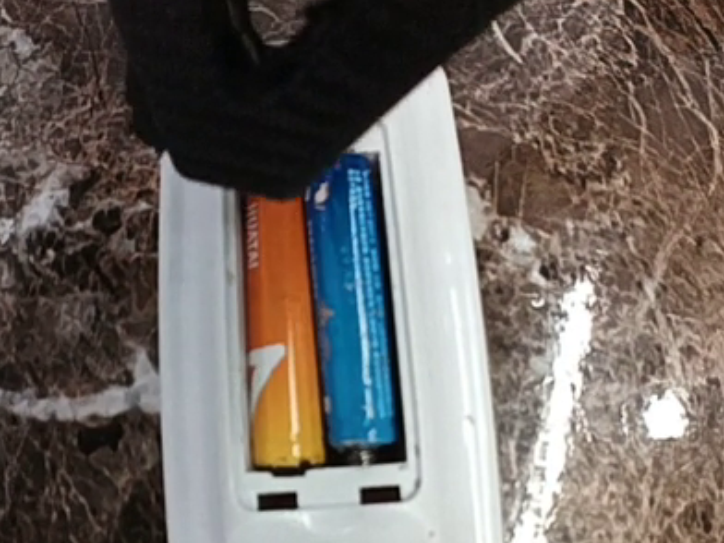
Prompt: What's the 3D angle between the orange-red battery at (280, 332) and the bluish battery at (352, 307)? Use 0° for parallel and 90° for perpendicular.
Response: 2°

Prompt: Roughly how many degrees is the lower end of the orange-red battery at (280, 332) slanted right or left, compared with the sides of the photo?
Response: 5° right

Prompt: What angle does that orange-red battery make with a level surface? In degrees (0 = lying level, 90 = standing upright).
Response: 0°

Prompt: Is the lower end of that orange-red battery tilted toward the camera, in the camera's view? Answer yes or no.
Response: yes

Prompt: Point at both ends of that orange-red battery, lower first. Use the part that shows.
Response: (292, 468) and (270, 197)

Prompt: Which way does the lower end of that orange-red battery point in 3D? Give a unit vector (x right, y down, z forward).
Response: [0.11, 0.94, -0.32]

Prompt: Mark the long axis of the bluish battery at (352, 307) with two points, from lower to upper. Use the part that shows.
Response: (364, 461) and (339, 154)

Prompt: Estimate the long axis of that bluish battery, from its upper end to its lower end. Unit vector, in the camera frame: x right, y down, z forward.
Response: [0.08, 0.95, -0.29]

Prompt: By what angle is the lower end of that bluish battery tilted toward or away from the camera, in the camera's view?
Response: 15° toward

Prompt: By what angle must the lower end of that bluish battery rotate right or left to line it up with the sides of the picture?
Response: turn it 5° left

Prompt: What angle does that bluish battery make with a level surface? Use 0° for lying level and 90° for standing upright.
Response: 2°

